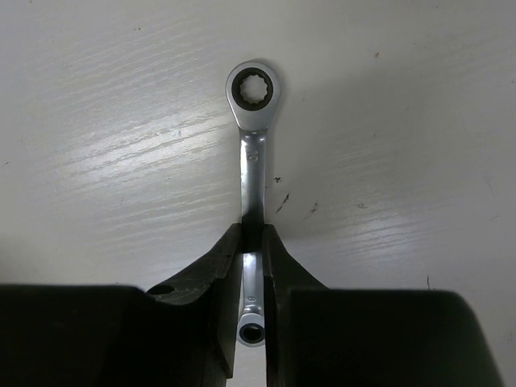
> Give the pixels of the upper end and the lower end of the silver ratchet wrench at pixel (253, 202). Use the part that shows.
(254, 61) and (252, 346)
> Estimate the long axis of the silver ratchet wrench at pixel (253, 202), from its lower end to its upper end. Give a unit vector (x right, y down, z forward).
(0.01, -0.94, -0.34)
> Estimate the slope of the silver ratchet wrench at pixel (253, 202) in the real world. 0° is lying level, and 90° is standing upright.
0 deg
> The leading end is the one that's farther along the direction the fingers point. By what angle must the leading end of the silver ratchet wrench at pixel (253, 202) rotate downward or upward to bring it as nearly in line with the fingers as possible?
Turn it downward by 59 deg
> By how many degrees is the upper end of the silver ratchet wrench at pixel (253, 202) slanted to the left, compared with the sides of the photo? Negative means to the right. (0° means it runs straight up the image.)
0
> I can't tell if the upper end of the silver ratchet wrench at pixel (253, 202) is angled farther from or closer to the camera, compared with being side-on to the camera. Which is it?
Closer to the camera
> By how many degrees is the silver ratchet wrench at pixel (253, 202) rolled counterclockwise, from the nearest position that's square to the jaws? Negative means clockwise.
-1
